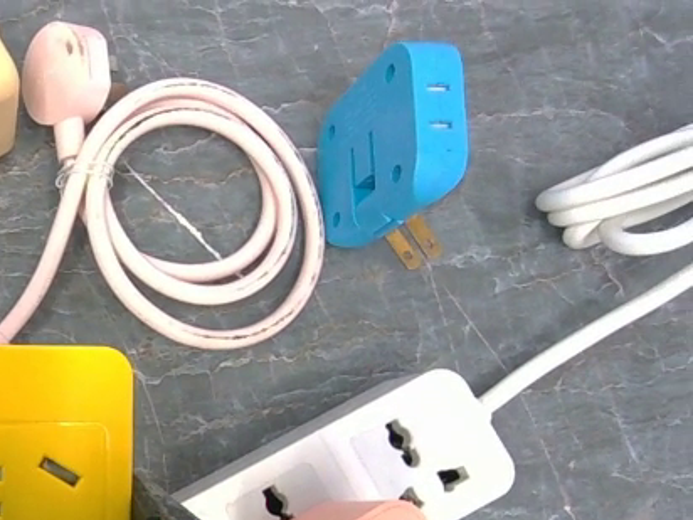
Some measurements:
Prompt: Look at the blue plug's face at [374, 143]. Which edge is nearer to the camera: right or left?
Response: right

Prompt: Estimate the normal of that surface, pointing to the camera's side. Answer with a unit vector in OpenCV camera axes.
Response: (-0.89, -0.04, -0.45)

